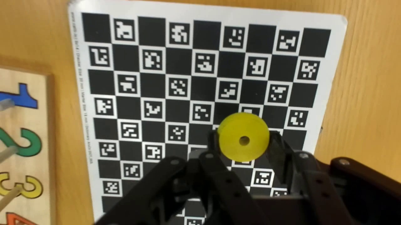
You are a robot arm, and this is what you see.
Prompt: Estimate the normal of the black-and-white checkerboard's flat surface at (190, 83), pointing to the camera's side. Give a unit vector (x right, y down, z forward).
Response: (-0.01, 0.34, -0.94)

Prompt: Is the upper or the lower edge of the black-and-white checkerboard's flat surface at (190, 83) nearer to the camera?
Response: Upper.

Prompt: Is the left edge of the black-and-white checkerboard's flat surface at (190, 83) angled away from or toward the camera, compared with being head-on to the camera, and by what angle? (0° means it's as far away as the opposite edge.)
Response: Away by 3°.

